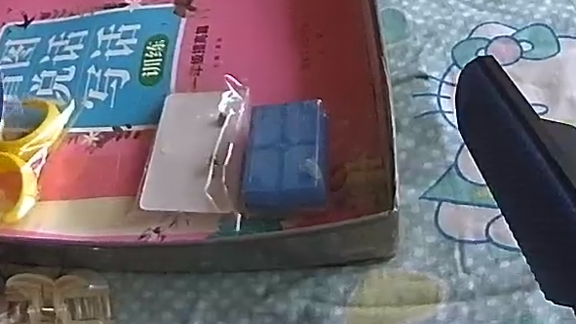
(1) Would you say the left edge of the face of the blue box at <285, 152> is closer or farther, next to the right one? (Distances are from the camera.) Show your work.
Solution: Normal (right, down, forward): [-0.22, -0.47, -0.85]
Result: farther
